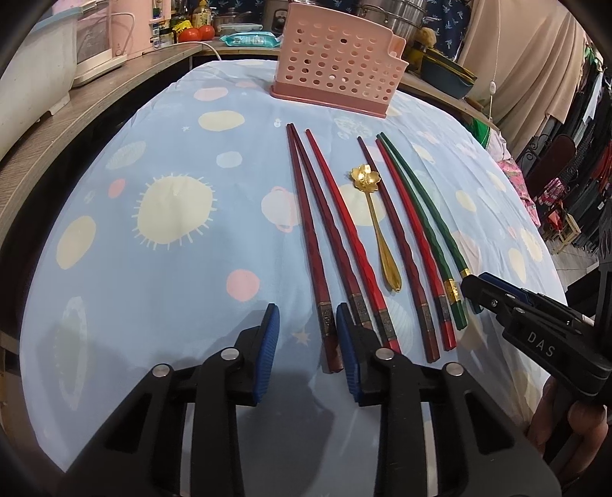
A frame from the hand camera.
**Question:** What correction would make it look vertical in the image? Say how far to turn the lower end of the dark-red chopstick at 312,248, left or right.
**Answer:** turn it left by 11°

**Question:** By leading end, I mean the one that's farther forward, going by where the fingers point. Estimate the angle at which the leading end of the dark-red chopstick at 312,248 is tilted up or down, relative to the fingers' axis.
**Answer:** up by 43°

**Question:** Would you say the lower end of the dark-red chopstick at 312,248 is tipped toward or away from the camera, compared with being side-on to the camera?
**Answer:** toward

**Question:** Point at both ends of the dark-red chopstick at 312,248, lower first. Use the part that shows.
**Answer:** 336,372 and 287,124

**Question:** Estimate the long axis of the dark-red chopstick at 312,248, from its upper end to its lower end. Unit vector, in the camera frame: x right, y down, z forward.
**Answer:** (0.15, 0.84, -0.52)

